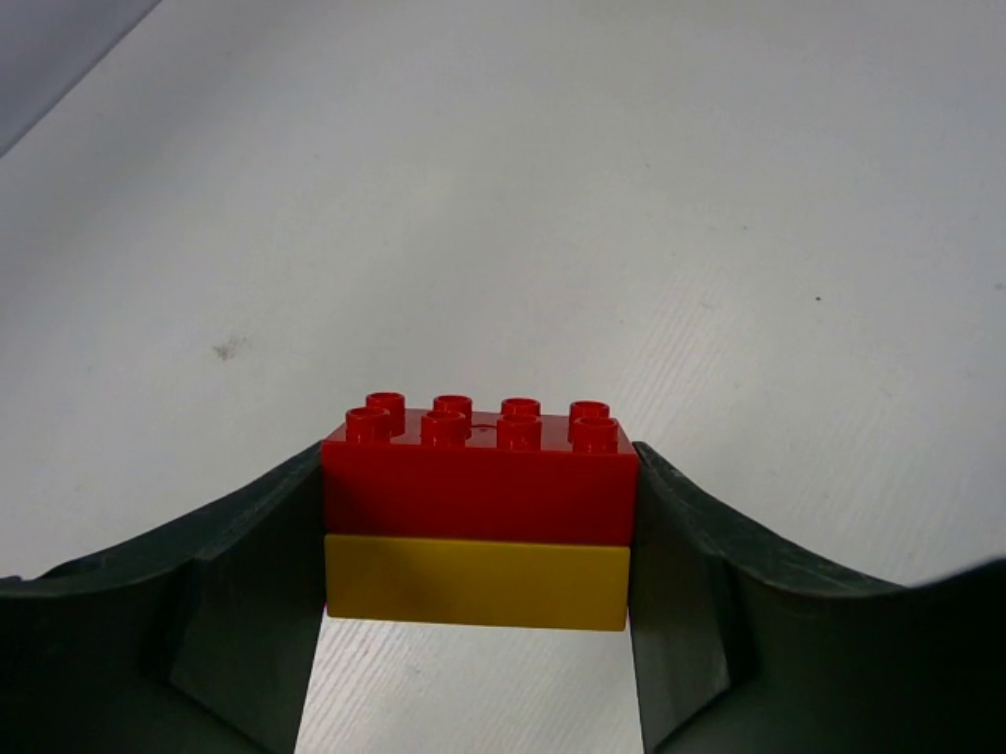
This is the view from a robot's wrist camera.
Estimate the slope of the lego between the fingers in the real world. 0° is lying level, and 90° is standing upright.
5 degrees
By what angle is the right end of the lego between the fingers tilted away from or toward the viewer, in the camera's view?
5 degrees toward the viewer
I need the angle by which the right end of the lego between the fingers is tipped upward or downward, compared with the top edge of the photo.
3 degrees downward
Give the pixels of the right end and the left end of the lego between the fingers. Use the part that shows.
[630, 592] and [320, 577]
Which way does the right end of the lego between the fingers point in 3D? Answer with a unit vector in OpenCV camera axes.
[1.00, 0.03, -0.05]
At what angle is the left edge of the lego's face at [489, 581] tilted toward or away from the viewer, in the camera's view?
5 degrees away from the viewer
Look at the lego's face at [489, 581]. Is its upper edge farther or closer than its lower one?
closer
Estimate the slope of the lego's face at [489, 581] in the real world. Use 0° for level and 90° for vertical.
35 degrees
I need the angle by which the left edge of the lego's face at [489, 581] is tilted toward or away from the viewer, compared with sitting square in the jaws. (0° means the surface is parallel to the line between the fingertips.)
4 degrees away from the viewer
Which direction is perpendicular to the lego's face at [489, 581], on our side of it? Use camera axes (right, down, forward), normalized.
[-0.06, 0.24, -0.97]
